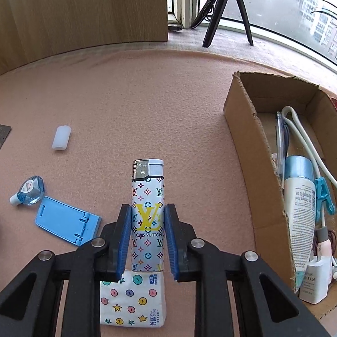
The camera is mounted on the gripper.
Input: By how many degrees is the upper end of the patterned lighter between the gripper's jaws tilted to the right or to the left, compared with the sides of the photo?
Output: to the right by 3 degrees
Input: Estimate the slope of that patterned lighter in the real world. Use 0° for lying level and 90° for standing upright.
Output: 11 degrees
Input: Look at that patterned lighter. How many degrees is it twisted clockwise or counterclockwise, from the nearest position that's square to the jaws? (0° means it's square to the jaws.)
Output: clockwise by 3 degrees
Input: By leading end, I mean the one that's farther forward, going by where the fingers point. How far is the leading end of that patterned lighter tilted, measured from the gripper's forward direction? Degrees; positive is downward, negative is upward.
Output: -61
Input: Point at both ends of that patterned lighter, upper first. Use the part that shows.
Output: (150, 158) and (144, 271)
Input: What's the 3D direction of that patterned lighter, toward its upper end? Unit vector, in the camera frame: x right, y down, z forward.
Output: (0.03, -0.97, 0.22)
